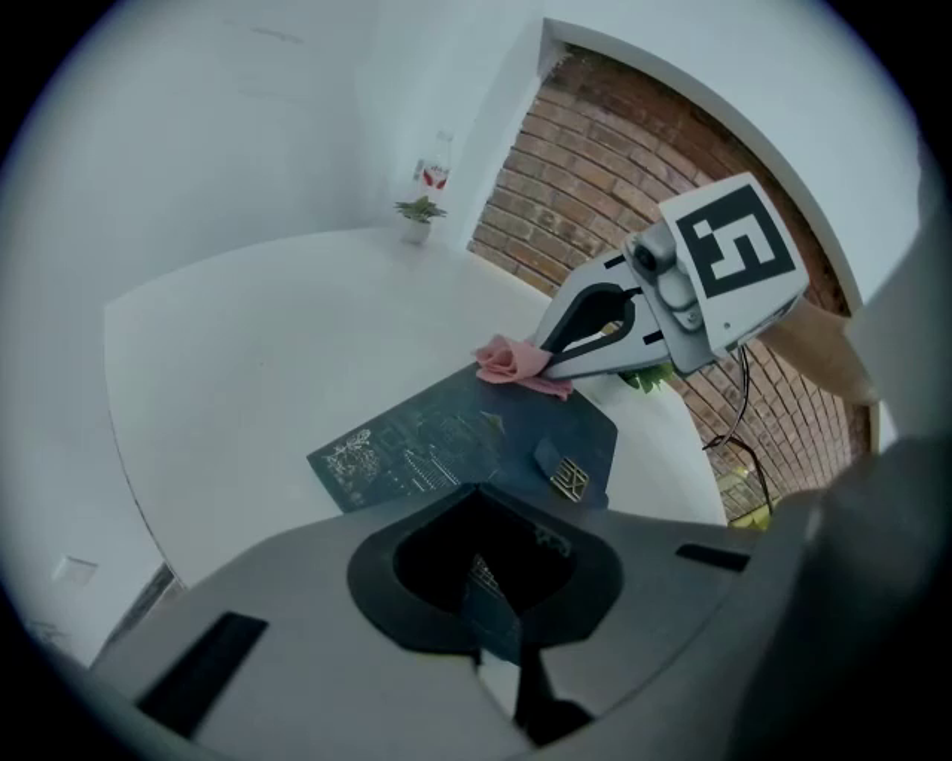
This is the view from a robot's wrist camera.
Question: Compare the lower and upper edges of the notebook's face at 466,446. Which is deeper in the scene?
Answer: Upper

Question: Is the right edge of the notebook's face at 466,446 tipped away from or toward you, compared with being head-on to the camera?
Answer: Away

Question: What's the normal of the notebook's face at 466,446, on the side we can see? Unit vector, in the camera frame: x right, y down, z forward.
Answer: [0.37, -0.66, -0.65]

